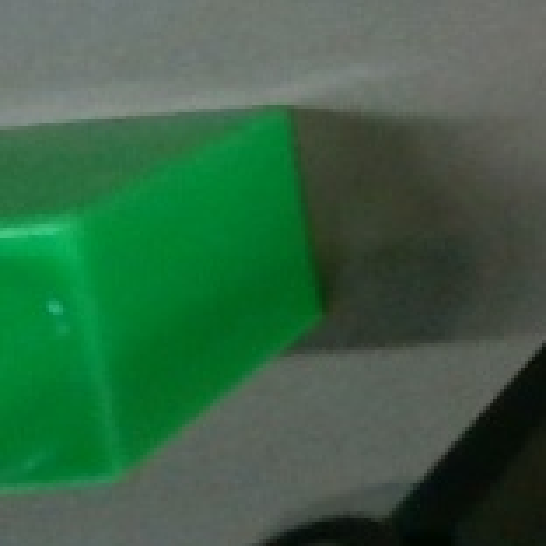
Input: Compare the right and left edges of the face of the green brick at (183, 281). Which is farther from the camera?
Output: The right edge
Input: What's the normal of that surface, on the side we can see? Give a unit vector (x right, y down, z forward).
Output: [0.83, -0.04, -0.56]
